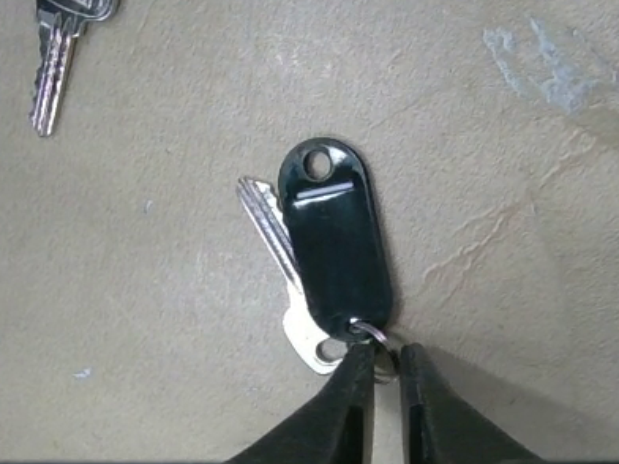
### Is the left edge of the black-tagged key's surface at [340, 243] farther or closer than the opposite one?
farther

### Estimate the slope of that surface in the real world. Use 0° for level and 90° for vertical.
2 deg

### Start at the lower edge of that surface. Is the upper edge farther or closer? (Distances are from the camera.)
closer

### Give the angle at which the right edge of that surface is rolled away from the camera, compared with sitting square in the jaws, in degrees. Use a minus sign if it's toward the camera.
-14

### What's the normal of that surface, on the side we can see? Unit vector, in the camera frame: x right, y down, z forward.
[-0.37, 0.16, -0.91]

